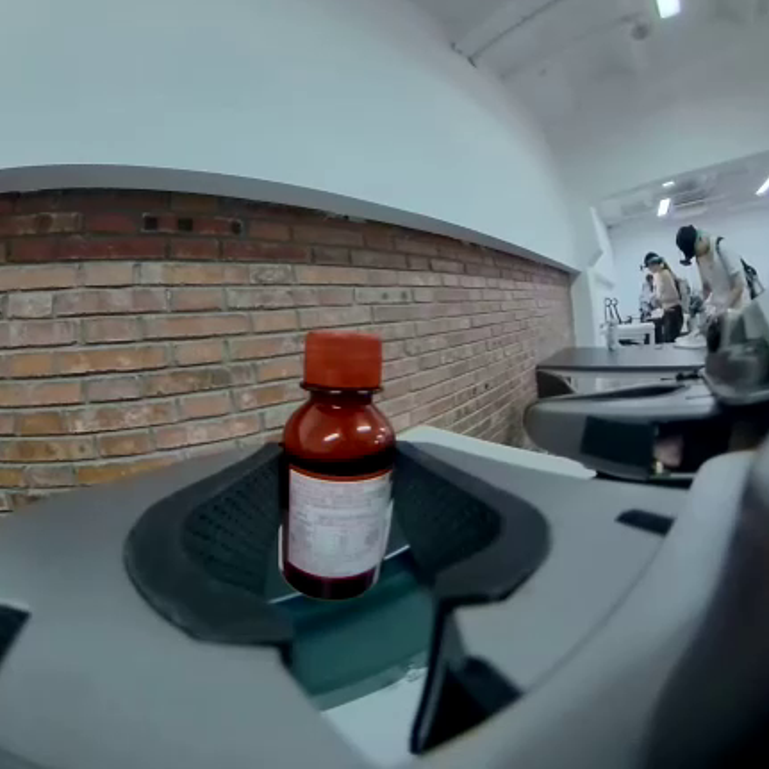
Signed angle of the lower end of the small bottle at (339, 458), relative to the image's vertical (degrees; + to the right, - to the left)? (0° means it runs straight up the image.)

-2

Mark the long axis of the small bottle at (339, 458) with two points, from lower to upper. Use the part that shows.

(333, 599) and (344, 333)

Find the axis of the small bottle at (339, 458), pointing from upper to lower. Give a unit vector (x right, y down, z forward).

[-0.02, 1.00, 0.02]

